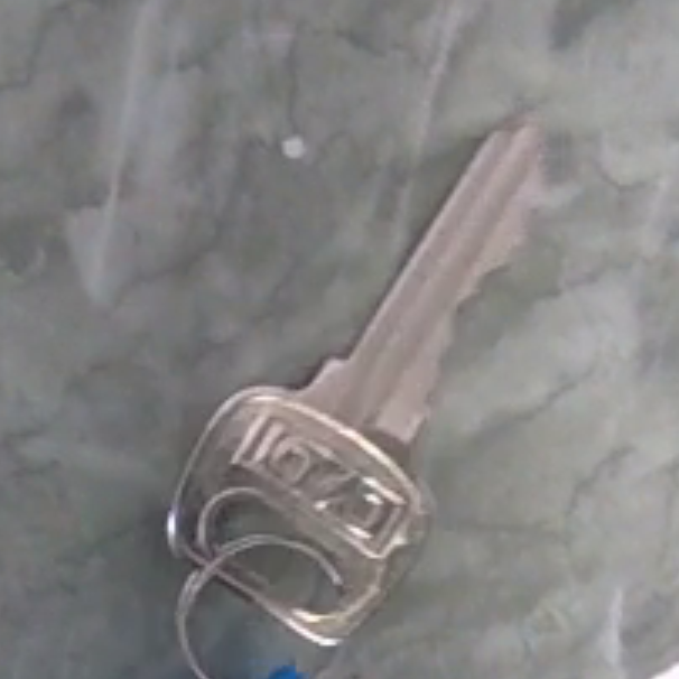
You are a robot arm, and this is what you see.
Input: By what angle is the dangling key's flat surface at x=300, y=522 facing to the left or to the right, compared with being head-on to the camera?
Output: Right by 14 degrees
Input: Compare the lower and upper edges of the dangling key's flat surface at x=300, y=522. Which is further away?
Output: Lower
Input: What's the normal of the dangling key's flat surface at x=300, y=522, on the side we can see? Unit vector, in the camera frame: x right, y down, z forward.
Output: (0.26, 0.15, -0.95)
